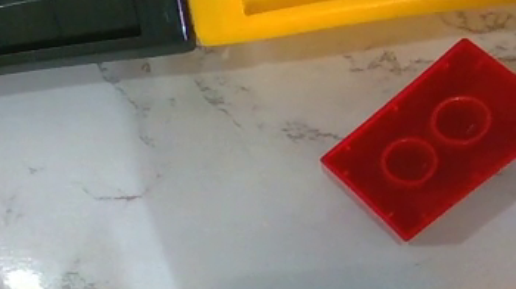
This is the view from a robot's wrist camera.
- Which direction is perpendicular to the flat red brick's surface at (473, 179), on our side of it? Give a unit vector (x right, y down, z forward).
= [-0.14, -0.22, -0.97]
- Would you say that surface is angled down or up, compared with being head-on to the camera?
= Up
